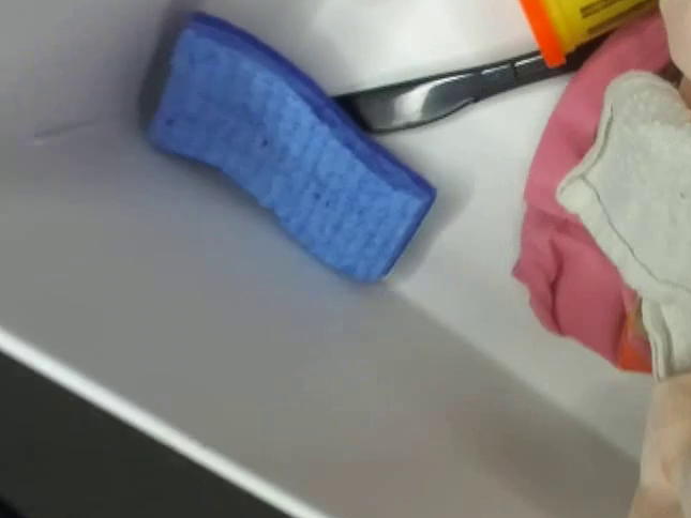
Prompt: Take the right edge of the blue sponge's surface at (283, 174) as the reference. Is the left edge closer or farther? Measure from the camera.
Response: Farther

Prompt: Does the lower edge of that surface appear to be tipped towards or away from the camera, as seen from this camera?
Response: Away

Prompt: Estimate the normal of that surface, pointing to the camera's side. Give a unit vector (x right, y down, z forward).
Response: (-0.42, 0.52, -0.74)

